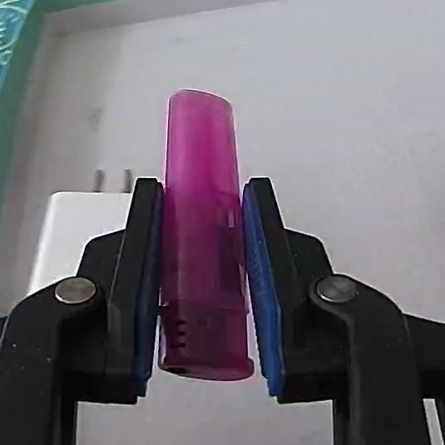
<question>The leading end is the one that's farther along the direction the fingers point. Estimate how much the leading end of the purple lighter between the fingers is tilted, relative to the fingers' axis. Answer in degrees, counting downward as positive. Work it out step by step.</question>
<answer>Ends: upper <203, 90>; lower <201, 382>
Axis, lower to upper (right, down, forward): [-0.02, -0.89, 0.46]
Fingers: [-0.05, -0.54, 0.84]
Result: -30</answer>
